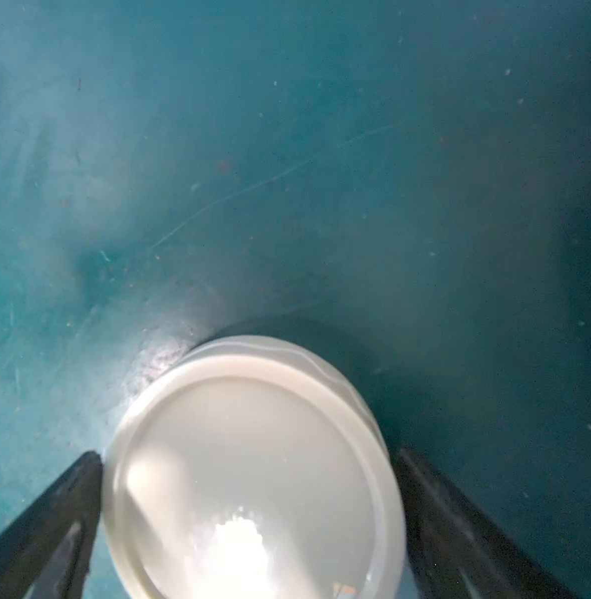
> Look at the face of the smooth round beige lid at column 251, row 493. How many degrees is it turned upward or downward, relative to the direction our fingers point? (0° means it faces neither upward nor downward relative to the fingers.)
24 deg up
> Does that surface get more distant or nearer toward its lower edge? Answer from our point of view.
More distant
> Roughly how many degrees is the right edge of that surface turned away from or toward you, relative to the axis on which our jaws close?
10 deg toward
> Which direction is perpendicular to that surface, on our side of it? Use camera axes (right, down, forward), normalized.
(-0.02, 0.09, -1.00)
